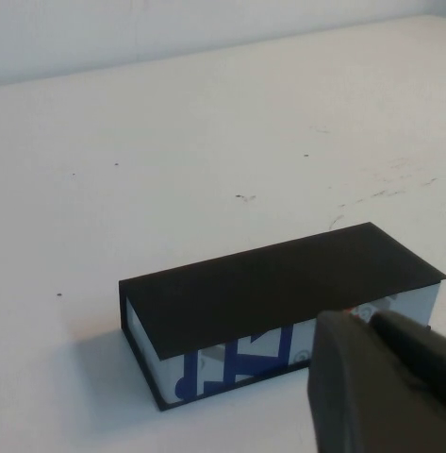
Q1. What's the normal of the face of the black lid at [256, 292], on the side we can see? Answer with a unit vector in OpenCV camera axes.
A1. (0.08, -0.83, -0.55)

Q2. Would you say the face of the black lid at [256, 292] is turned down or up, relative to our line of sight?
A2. Up

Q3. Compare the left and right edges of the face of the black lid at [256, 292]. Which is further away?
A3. The right edge

